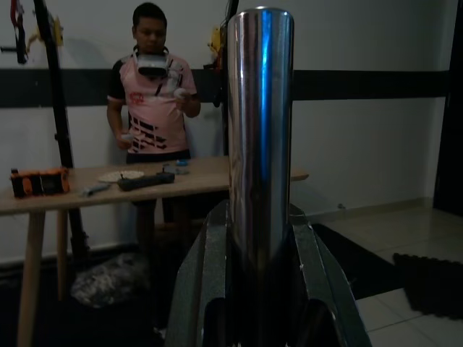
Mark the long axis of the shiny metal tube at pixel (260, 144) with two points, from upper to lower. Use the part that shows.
(263, 7) and (257, 271)

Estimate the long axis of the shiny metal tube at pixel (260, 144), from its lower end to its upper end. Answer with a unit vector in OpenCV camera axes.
x=0.02, y=-1.00, z=-0.06

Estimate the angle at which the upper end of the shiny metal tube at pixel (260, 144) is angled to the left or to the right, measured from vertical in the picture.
1° right

